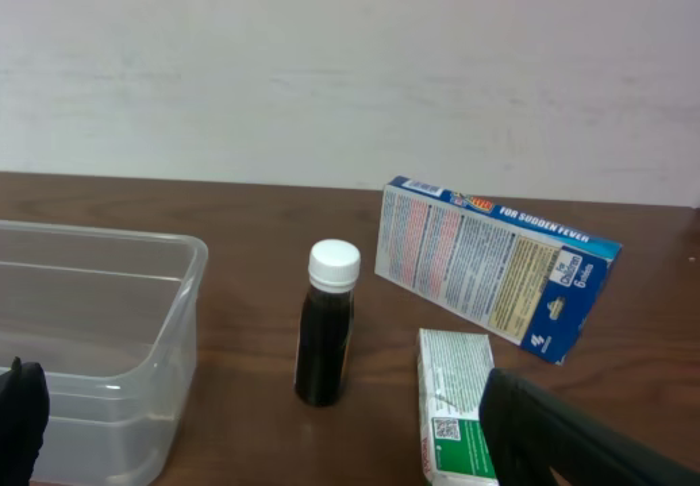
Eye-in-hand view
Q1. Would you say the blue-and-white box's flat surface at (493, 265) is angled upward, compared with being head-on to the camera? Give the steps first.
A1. Normal (right, down, forward): [-0.60, 0.39, -0.70]
Result: No.

